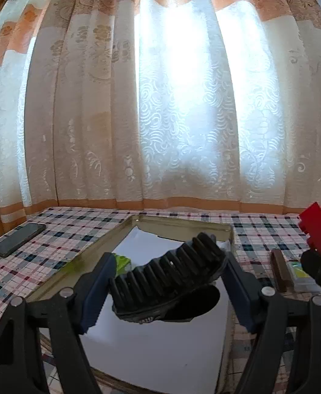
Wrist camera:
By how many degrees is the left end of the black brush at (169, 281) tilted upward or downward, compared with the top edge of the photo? 32° down
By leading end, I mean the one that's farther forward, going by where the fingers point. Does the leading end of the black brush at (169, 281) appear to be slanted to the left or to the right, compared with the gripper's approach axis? Right
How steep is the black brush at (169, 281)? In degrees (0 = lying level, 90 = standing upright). 20°
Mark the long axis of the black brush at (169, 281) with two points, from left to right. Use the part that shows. (114, 312) and (221, 246)
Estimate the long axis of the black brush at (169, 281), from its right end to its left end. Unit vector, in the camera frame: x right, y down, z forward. (-0.85, 0.45, -0.28)
